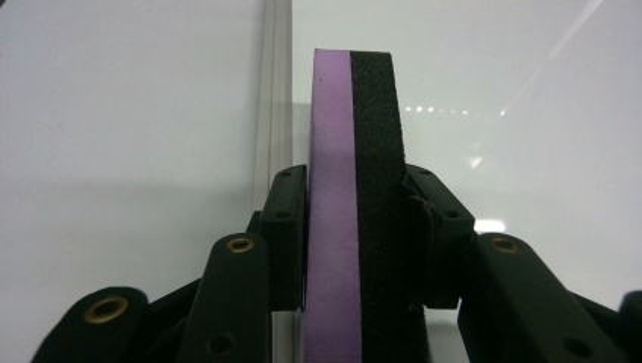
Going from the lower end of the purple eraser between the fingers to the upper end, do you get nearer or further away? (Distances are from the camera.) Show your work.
Ends: upper x=333, y=50; lower x=331, y=362
Axis, lower to upper (right, down, forward): x=0.02, y=-0.91, z=0.41
Result: Further away.

